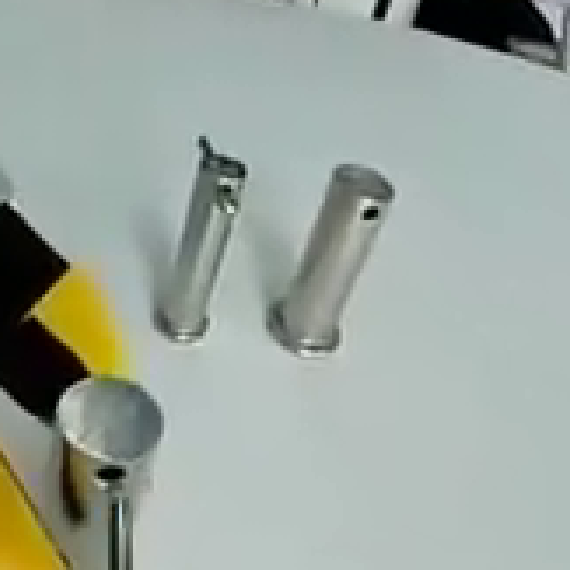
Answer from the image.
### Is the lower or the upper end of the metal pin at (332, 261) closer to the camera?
Upper

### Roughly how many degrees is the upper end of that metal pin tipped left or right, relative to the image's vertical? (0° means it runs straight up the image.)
Right by 23 degrees

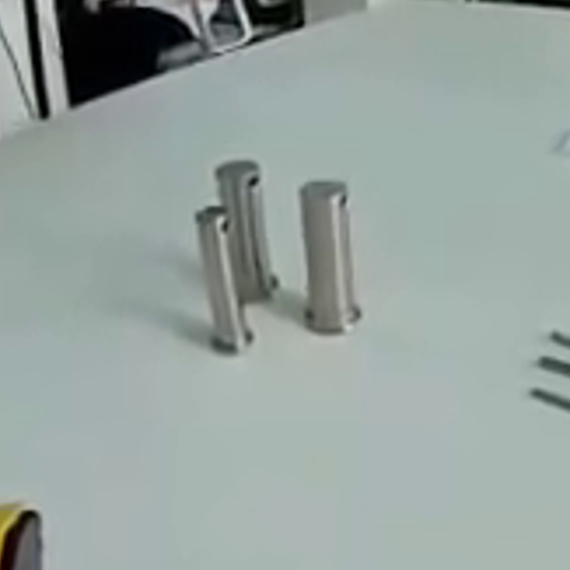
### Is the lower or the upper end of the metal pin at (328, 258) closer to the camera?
Upper

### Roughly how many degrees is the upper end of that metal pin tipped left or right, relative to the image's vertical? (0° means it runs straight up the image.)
Left by 4 degrees

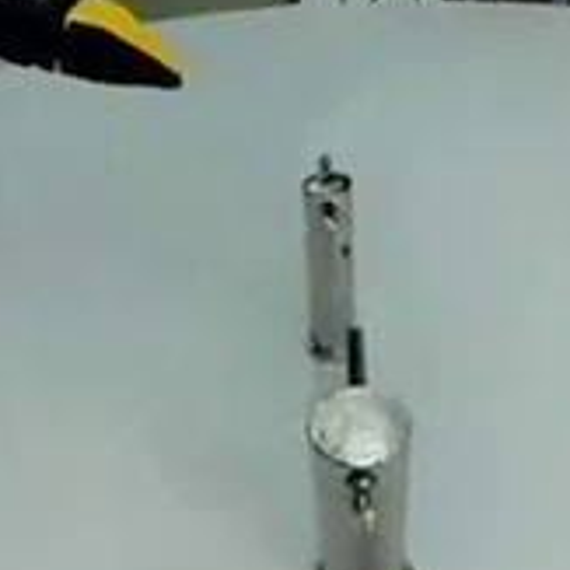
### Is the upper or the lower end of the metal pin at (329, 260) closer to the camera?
Upper

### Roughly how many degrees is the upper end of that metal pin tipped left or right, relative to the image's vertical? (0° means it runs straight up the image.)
Left by 1 degree

